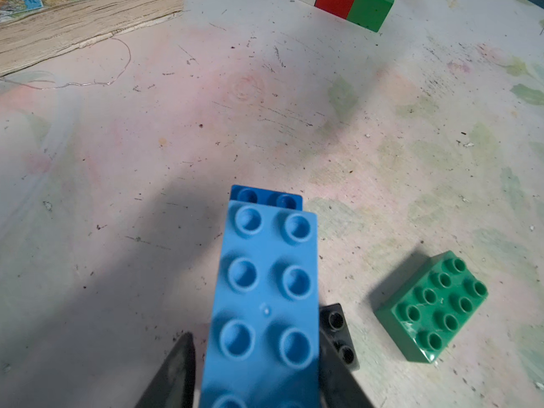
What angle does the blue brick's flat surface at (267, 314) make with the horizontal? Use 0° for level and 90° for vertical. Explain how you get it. Normal (right, down, forward): [0.15, -0.36, -0.92]
Up: [0.20, -0.38, -0.90]
Result: 3°
